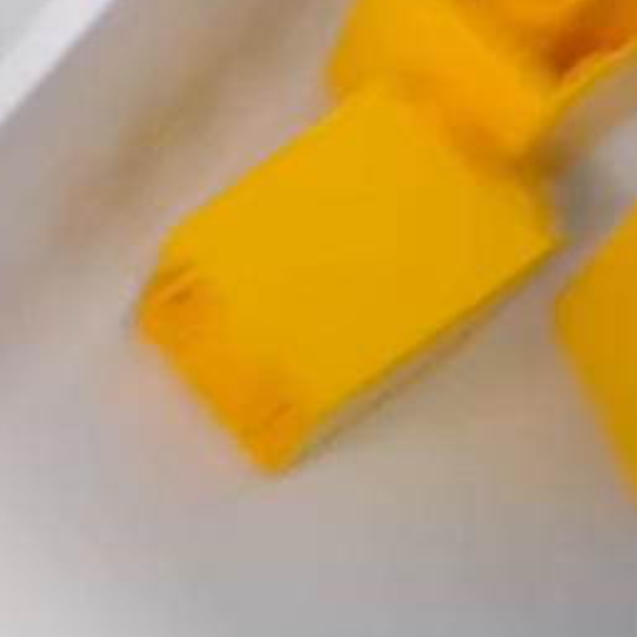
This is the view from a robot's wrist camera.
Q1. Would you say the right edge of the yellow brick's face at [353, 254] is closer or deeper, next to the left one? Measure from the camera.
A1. deeper

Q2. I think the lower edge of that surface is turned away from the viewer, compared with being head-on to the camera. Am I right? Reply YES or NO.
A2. NO

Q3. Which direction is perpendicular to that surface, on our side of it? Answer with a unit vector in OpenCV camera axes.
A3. [0.22, -0.32, -0.92]

